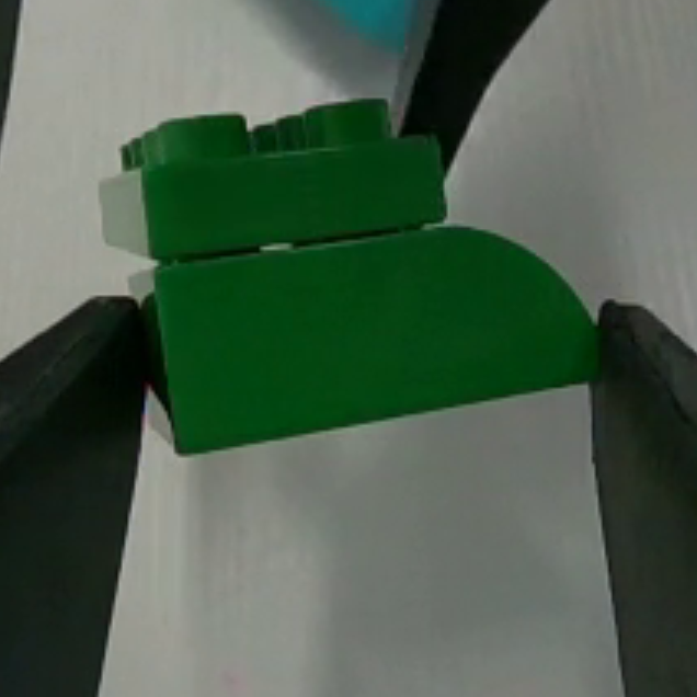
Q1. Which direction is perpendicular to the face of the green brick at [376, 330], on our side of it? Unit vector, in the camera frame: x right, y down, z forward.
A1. [0.24, 0.03, -0.97]

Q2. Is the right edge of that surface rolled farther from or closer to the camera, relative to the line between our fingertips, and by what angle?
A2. 17 deg farther

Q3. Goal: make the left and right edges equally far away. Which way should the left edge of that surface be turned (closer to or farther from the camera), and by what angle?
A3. turn it 15 deg farther from the camera

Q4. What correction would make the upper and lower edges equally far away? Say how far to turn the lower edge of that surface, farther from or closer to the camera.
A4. turn it 1 deg closer to the camera

